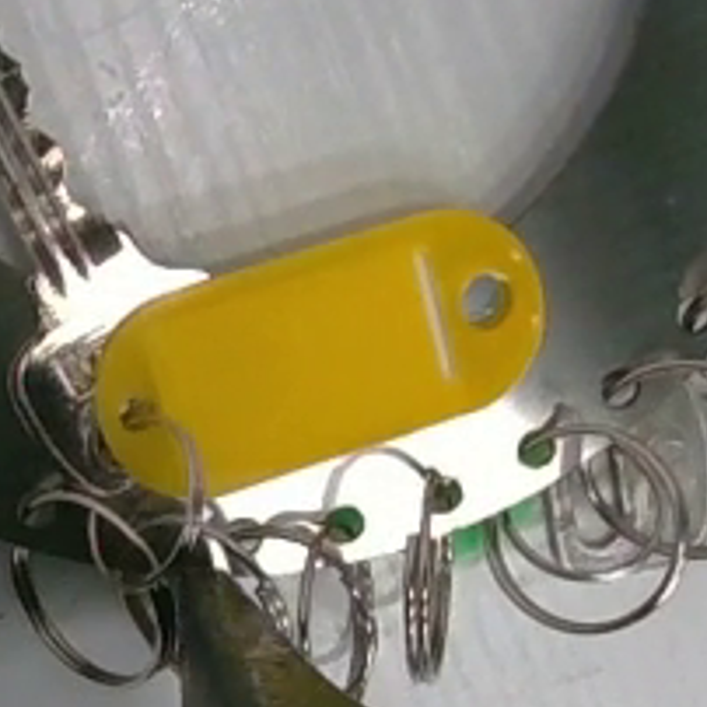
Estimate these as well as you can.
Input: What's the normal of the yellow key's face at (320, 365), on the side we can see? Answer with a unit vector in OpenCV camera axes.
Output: x=0.29, y=0.14, z=-0.95
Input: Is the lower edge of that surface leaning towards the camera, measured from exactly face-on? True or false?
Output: false
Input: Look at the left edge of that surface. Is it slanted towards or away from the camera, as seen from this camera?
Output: towards
